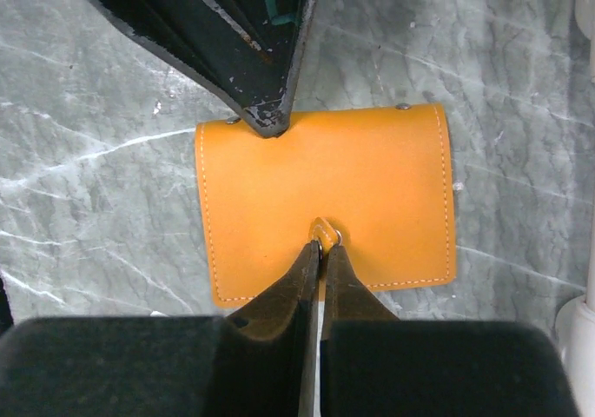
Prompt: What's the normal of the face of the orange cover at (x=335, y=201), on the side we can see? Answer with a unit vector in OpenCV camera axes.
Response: [-0.05, 0.09, -0.99]

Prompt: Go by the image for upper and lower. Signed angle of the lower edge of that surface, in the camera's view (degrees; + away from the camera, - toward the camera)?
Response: 4

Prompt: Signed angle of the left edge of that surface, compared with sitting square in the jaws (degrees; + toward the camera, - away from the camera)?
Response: 4

